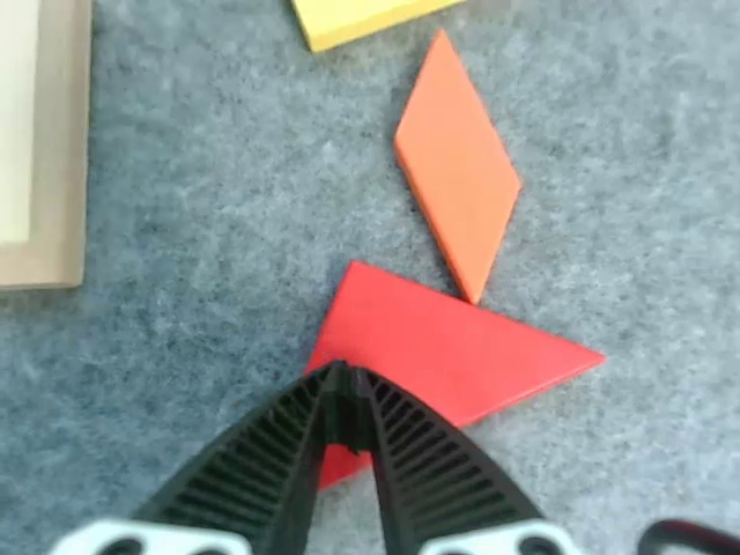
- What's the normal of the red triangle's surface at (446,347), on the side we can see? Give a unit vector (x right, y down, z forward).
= x=-0.07, y=-0.17, z=-0.98
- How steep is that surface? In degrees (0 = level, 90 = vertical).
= 4 deg.
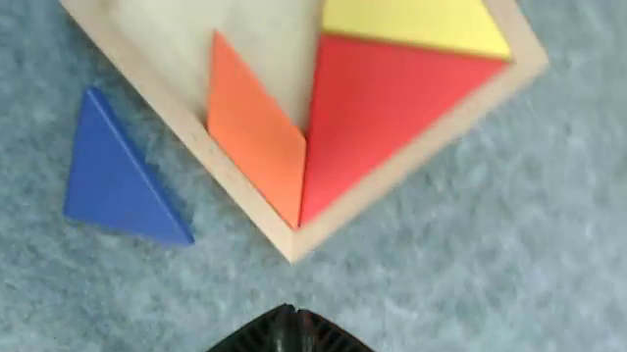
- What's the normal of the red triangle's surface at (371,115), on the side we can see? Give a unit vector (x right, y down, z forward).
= x=0.08, y=0.14, z=-0.99
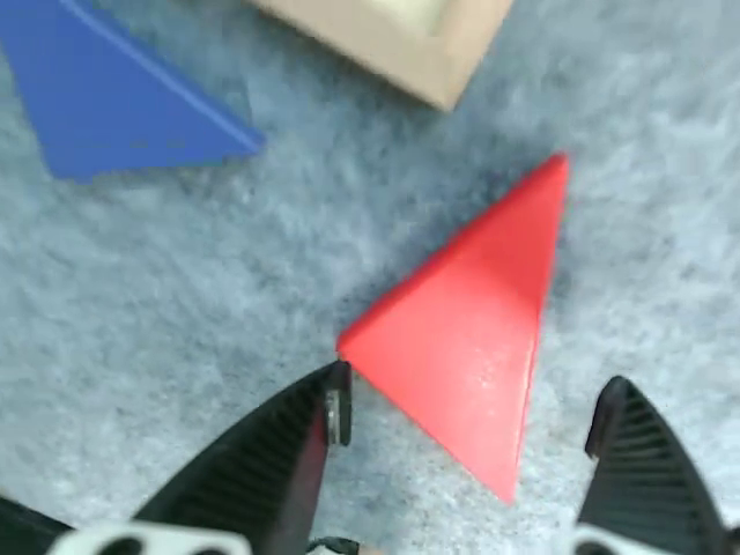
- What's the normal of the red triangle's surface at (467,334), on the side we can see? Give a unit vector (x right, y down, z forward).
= x=-0.12, y=0.35, z=-0.93
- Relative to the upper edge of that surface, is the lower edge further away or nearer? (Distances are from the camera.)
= Further away.
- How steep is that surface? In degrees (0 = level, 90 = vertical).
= 5 deg.
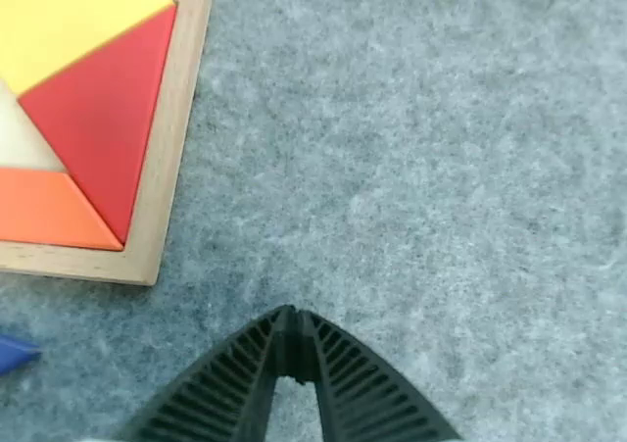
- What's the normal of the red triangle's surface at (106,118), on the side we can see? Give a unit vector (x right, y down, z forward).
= x=0.05, y=-0.30, z=-0.95
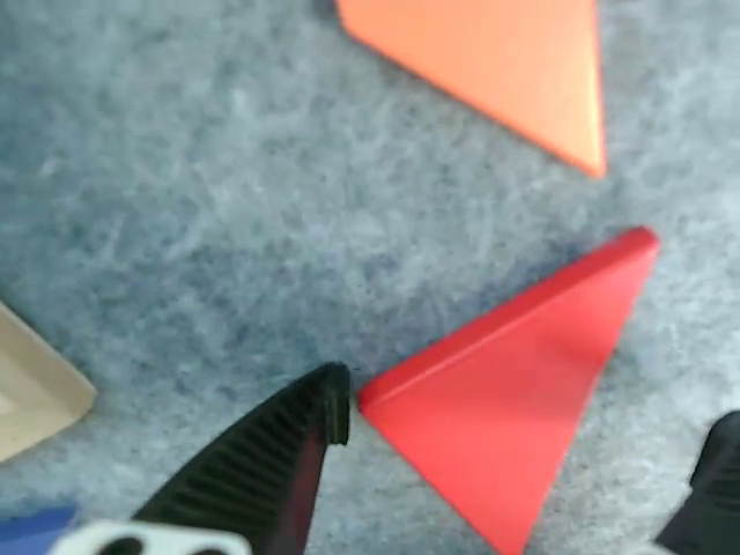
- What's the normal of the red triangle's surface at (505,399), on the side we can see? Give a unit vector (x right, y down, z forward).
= x=0.02, y=0.50, z=-0.87
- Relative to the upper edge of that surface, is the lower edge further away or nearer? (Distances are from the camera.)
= Further away.
